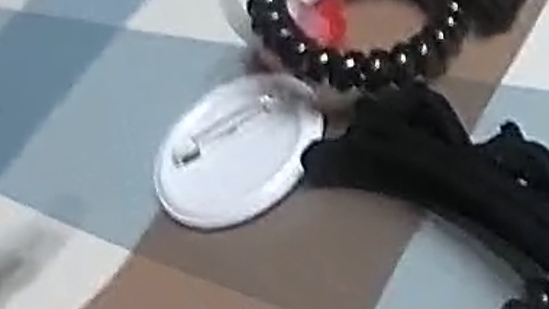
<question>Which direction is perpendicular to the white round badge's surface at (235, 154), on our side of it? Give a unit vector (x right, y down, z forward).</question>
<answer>(-0.43, -0.63, -0.64)</answer>
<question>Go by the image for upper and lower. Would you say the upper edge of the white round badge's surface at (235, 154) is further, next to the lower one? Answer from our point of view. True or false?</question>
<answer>True.</answer>
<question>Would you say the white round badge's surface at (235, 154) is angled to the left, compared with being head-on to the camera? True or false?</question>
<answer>True.</answer>
